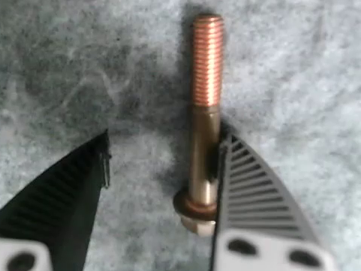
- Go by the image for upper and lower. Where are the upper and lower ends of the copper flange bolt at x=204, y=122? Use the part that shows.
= x=211, y=15 and x=198, y=234
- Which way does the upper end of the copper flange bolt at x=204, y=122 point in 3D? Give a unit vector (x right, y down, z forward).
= x=0.04, y=-0.91, z=-0.42
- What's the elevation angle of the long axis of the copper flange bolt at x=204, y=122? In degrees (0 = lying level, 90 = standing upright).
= 3°.
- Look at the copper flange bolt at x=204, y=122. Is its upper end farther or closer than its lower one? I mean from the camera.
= Closer.
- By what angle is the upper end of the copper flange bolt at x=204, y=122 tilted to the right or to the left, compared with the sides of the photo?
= 4° right.
